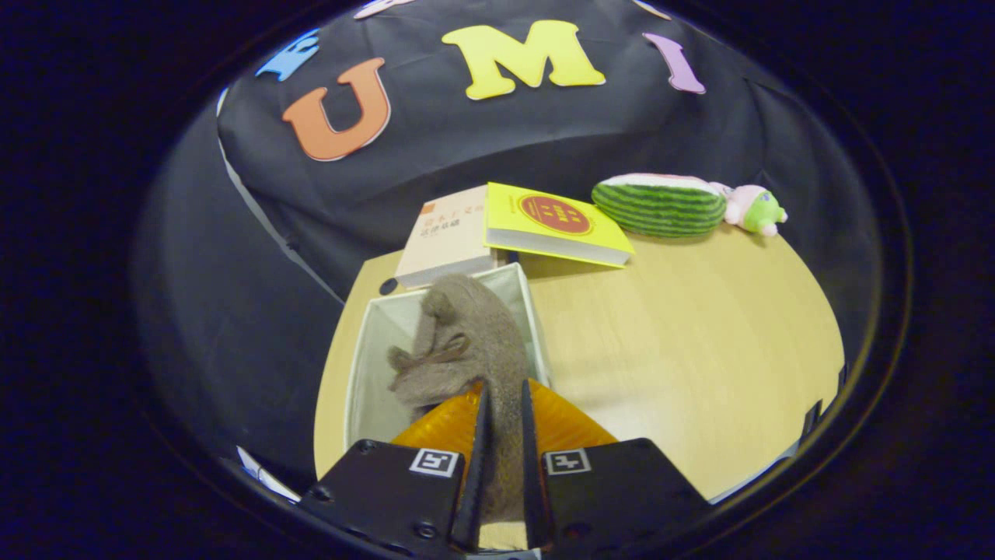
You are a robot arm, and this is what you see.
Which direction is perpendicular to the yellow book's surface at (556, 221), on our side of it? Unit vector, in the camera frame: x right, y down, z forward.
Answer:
(0.21, -0.66, -0.72)
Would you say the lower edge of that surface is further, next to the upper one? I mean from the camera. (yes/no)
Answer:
No.
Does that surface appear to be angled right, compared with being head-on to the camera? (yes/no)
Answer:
Yes.
